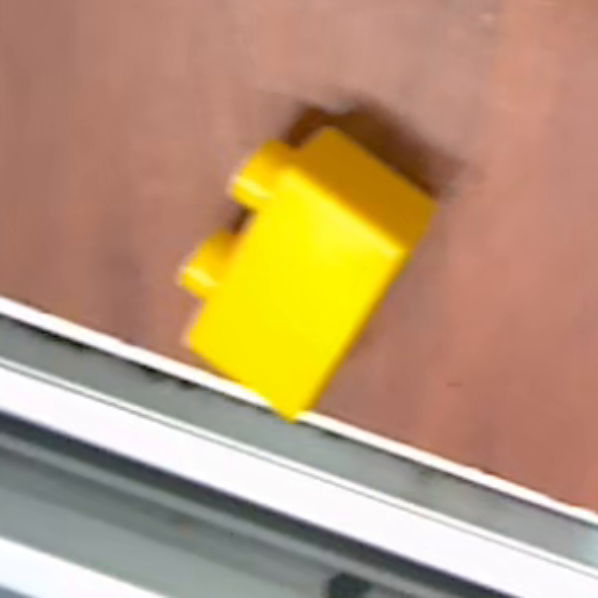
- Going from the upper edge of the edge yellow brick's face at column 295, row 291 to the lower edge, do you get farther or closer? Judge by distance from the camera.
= Farther.
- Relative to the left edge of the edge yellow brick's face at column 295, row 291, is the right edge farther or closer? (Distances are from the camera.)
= Closer.
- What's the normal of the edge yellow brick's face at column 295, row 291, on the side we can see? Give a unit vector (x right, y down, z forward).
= x=-0.36, y=0.41, z=-0.84
